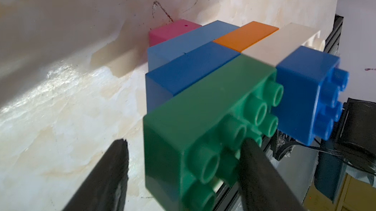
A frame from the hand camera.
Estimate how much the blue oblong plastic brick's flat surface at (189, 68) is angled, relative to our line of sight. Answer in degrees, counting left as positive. -1
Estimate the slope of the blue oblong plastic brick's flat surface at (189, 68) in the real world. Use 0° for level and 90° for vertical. 88°
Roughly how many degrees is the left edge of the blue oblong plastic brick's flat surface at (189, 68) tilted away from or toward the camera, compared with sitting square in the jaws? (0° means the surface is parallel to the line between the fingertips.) 0°
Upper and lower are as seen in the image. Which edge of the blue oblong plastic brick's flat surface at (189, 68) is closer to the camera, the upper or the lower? The lower edge
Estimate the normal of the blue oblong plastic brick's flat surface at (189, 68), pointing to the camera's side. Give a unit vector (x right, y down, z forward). x=0.01, y=-0.77, z=-0.64
